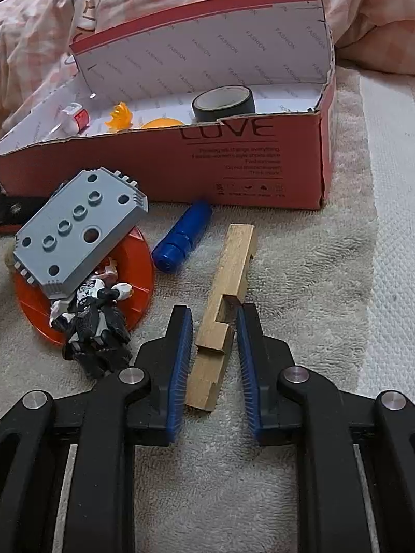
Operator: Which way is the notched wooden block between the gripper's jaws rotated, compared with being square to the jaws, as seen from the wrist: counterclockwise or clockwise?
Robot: CW.
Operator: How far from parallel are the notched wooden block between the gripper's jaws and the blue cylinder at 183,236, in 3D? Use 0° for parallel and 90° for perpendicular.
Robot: 19°.
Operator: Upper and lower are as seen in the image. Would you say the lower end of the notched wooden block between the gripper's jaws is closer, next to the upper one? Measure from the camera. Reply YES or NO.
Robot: YES
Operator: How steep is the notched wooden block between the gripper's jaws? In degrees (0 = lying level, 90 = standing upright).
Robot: 9°.
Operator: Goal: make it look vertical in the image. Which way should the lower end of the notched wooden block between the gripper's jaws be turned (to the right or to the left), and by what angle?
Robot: Turn it right by 15°.
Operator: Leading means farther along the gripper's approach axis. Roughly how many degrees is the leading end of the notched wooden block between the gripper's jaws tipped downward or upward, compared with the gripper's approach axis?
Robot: Up by 46°.
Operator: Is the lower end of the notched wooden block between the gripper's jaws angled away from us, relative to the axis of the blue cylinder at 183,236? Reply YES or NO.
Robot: YES
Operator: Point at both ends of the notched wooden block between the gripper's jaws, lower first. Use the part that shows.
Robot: 195,410 and 244,223
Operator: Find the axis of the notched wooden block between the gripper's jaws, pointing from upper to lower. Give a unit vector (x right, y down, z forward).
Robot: (-0.26, 0.90, -0.35)
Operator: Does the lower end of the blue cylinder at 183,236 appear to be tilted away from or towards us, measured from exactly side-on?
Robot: Towards.
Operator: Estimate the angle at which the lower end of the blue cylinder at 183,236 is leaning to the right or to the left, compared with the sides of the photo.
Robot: Left by 35°.
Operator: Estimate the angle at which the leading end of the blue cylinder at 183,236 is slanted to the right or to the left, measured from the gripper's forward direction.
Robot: Right by 24°.
